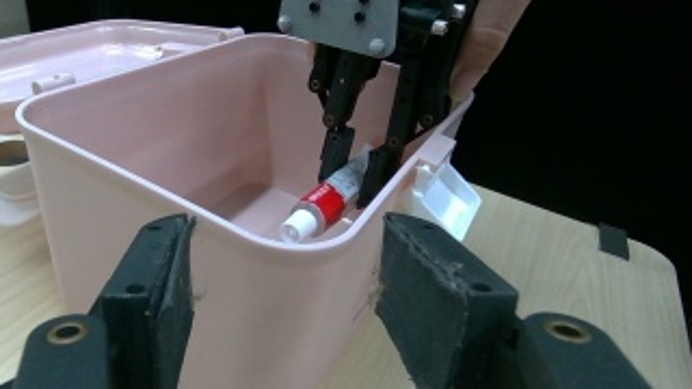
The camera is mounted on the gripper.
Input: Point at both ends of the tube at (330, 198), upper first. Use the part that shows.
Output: (373, 152) and (288, 243)
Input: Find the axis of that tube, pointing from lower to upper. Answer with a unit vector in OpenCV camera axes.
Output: [0.38, -0.43, 0.81]
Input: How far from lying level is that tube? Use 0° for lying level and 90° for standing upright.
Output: 2 degrees.
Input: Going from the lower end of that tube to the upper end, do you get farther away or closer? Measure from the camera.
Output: Farther away.
